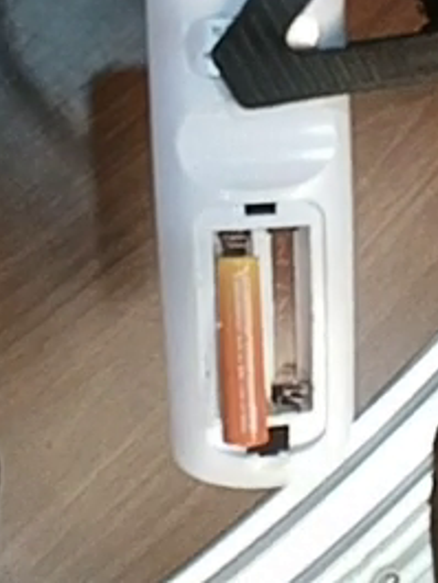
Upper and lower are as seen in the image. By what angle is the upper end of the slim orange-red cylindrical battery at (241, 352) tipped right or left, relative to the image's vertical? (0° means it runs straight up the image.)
left by 2 degrees
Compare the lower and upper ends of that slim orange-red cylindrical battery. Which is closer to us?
the upper end
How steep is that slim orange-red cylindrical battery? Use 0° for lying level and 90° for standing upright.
1 degree
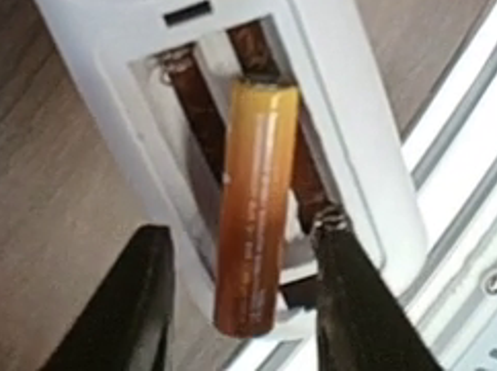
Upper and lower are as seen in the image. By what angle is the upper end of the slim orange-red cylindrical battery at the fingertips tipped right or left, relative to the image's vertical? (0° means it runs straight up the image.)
right by 6 degrees
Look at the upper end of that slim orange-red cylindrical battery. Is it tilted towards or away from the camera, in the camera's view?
towards the camera
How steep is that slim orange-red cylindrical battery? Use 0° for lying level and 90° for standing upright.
1 degree
